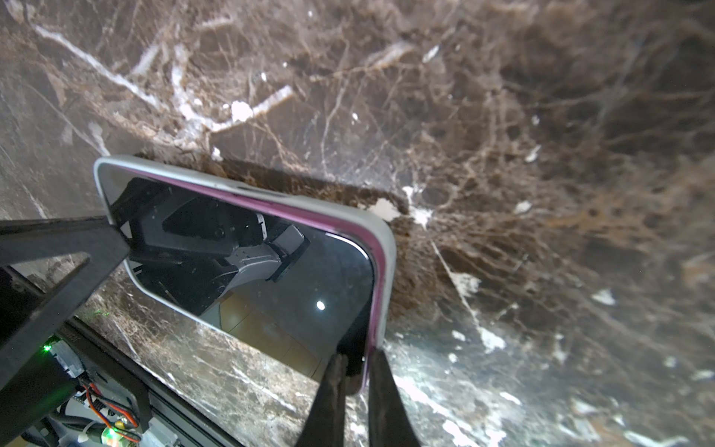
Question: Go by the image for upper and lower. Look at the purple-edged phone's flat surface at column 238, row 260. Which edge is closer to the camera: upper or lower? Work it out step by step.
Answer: Normal (right, down, forward): x=-0.37, y=0.36, z=-0.86
Result: upper

